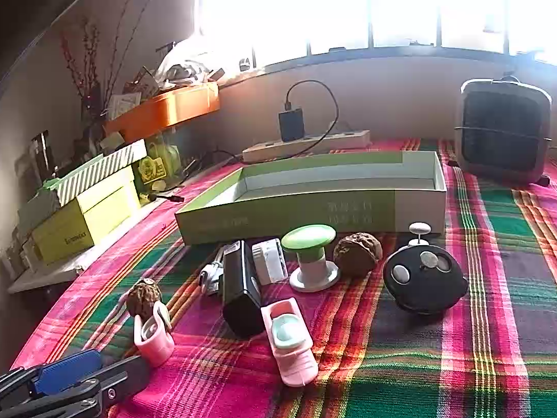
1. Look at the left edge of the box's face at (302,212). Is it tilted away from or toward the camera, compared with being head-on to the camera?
Away.
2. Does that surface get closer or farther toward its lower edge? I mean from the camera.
Farther.
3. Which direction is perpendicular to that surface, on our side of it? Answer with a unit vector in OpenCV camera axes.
[-0.38, 0.37, -0.85]
